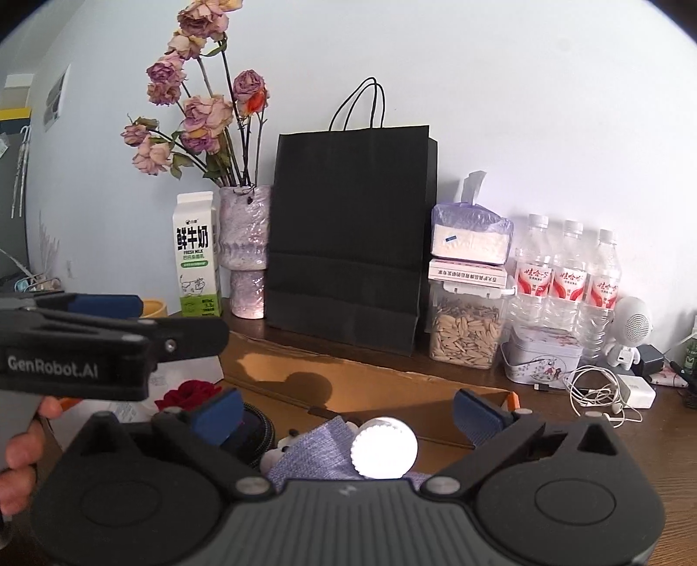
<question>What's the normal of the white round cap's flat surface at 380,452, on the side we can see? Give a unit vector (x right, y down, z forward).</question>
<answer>x=-0.10, y=-0.29, z=-0.95</answer>
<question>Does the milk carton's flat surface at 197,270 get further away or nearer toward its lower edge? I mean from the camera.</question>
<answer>Further away.</answer>
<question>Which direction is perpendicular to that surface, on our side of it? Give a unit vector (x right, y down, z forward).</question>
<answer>x=0.27, y=0.23, z=-0.93</answer>
